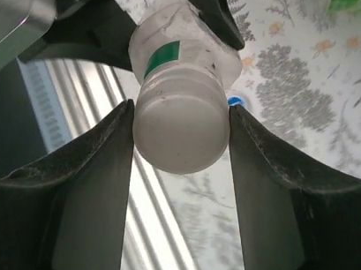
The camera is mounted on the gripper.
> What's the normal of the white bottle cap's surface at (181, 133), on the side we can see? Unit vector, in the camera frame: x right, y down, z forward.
[-0.01, 0.49, -0.87]
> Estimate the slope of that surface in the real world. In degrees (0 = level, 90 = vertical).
33°
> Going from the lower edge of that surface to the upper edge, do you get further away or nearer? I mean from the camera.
nearer
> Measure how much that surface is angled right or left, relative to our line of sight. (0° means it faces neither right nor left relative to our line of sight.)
0°
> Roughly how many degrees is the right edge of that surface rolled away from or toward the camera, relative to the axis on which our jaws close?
away by 1°
